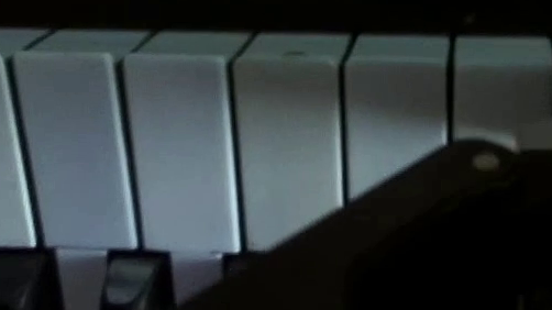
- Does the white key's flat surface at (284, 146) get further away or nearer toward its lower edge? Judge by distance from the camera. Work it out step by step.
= Normal (right, down, forward): [-0.22, 0.45, -0.87]
Result: further away
